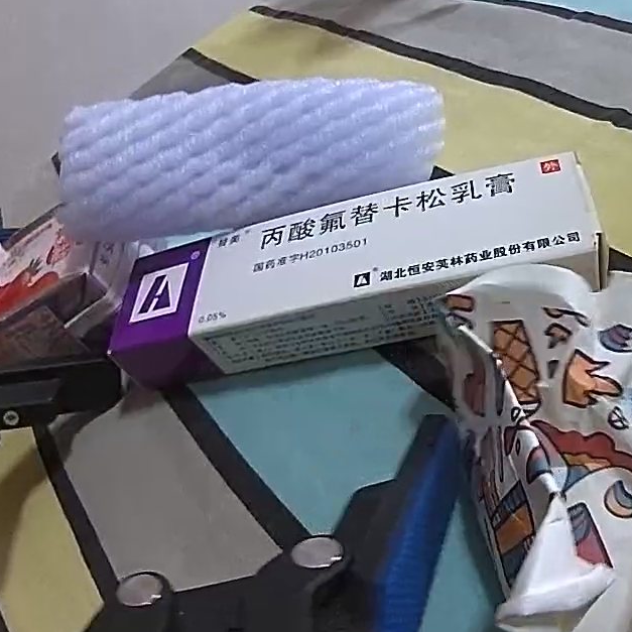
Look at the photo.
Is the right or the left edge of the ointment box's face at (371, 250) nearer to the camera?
right
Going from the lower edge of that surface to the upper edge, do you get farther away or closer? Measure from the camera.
farther away
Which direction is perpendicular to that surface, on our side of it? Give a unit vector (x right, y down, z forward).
(-0.41, -0.55, -0.72)
